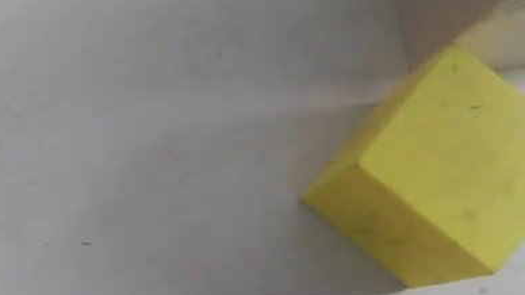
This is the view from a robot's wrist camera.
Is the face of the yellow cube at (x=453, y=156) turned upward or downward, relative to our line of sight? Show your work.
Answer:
Normal (right, down, forward): [0.26, -0.29, -0.92]
Result: up
